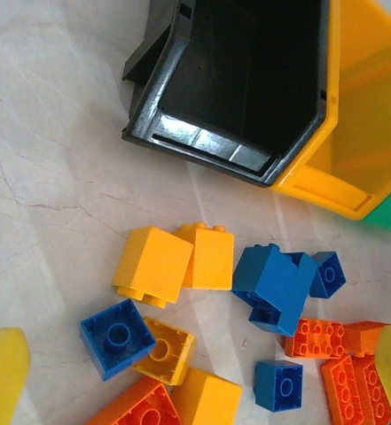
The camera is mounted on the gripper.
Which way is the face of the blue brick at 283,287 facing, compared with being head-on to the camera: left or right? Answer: Right.
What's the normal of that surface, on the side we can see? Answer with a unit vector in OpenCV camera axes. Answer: x=0.54, y=-0.13, z=-0.83
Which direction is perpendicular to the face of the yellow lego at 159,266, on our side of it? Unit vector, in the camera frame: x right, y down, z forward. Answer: x=0.51, y=-0.11, z=-0.85
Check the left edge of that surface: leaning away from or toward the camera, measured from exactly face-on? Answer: Toward.
